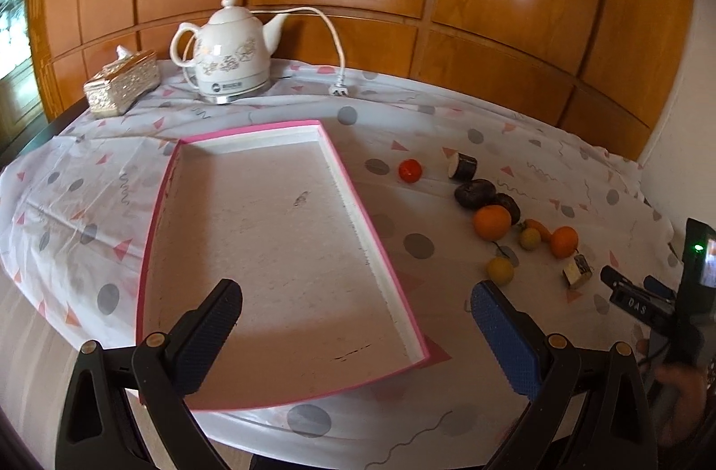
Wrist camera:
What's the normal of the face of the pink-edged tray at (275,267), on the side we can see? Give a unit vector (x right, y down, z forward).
(0.12, -0.63, -0.77)

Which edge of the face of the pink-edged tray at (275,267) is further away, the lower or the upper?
the upper edge

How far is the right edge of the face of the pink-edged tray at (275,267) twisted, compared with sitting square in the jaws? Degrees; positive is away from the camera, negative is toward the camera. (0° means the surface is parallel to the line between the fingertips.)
5

